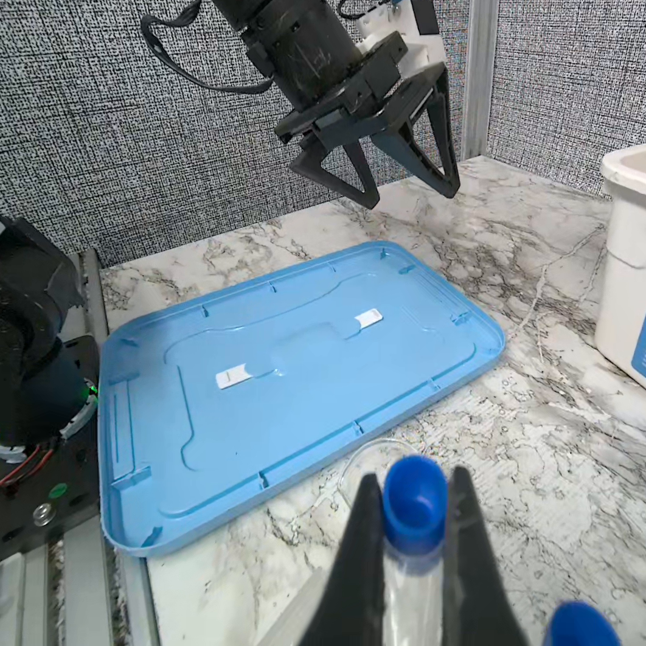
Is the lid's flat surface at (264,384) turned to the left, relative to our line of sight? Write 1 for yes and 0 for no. 1
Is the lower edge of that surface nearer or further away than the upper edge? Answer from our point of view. nearer
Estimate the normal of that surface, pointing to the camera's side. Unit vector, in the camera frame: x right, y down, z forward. [-0.13, -0.77, -0.62]
